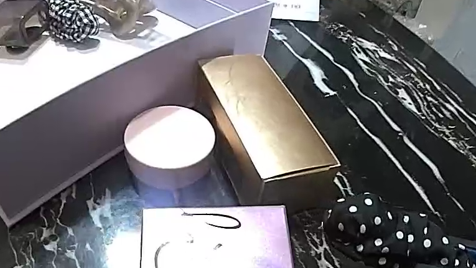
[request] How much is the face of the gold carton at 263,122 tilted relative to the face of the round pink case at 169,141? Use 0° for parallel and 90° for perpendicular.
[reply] 1°
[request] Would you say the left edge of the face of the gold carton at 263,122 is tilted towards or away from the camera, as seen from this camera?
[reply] towards
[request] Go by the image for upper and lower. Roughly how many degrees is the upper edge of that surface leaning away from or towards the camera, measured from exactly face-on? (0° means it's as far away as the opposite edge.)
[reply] 48° away
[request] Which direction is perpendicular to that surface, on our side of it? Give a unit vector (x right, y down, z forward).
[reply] (0.15, -0.71, -0.68)
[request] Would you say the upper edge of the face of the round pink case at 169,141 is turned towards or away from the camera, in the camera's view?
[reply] away
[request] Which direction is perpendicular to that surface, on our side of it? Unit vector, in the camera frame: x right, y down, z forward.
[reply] (0.14, -0.71, -0.69)
